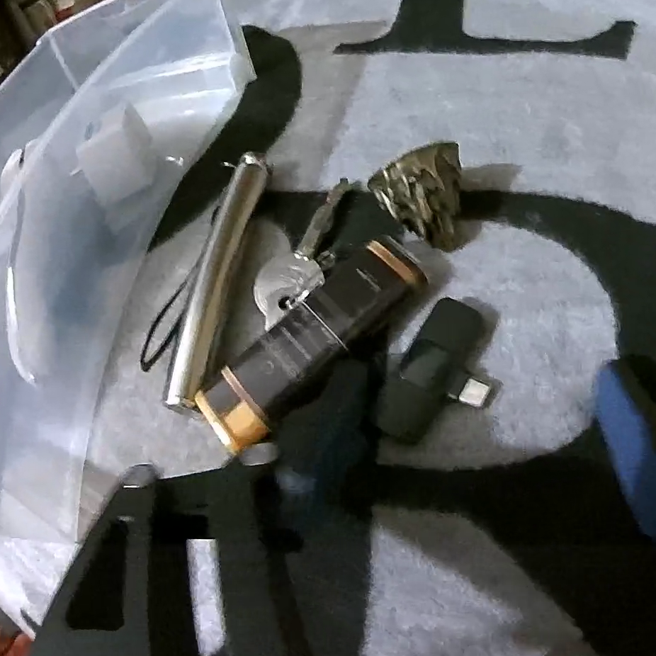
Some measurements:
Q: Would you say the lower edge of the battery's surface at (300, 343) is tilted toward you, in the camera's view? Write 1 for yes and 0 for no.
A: 1
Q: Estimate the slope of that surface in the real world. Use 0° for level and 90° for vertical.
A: 5°
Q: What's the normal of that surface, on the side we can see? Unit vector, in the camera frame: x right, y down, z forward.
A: x=-0.22, y=-0.41, z=-0.89
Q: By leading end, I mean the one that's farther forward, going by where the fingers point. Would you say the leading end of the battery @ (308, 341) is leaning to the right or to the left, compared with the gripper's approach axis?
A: right
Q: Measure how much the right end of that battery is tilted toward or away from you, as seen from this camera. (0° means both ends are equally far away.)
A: 5° away
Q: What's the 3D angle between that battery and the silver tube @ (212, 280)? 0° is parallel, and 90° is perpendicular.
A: 40°
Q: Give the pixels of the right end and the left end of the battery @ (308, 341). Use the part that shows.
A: (406, 250) and (214, 434)
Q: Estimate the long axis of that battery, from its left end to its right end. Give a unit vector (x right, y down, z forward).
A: x=0.73, y=-0.68, z=0.13
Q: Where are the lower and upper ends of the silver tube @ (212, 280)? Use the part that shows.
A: (181, 410) and (258, 154)
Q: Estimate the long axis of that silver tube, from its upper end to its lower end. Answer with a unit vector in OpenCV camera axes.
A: x=-0.14, y=0.91, z=-0.38
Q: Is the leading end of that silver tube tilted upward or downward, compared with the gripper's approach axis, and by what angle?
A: 42° up
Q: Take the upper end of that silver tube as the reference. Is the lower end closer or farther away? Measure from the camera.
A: closer
